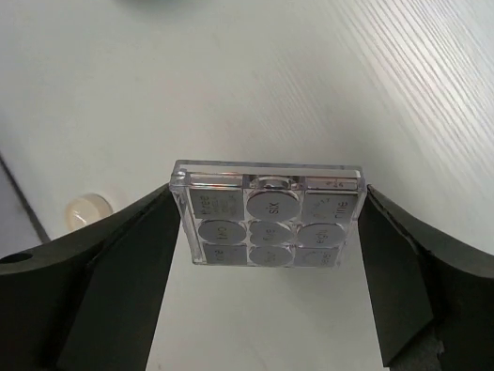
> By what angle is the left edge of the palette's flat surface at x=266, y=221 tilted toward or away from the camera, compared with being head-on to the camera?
Away by 5 deg
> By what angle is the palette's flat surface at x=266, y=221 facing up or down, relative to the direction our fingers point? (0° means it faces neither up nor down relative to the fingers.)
Up by 6 deg
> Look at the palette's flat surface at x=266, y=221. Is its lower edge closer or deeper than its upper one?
Deeper
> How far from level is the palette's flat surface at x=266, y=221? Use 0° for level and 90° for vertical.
41 deg
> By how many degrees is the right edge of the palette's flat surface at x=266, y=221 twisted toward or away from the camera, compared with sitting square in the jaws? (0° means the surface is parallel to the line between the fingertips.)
0 deg
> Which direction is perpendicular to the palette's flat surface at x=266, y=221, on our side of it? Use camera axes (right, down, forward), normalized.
[-0.08, 0.77, -0.63]
